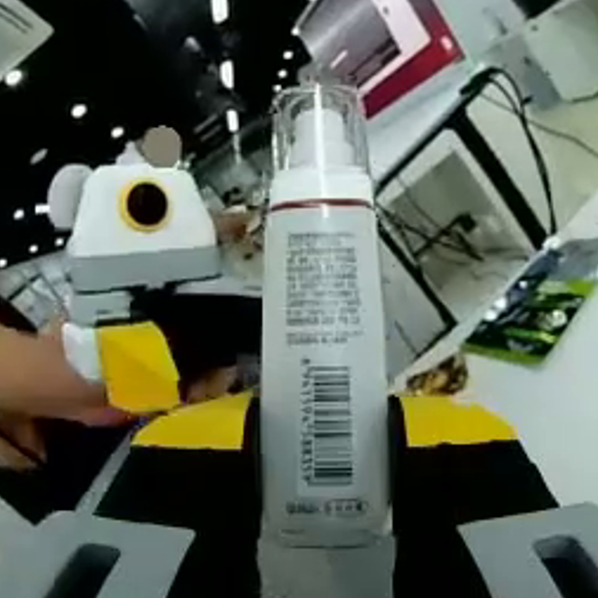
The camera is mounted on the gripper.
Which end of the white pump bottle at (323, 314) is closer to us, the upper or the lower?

Lower.

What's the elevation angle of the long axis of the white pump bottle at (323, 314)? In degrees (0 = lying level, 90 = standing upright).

43 degrees.

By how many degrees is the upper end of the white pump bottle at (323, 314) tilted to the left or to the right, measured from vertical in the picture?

Left by 1 degree.

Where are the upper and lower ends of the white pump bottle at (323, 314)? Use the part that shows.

(320, 79) and (326, 546)

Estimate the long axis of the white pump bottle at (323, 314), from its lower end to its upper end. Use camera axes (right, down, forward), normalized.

(0.00, -0.97, 0.24)

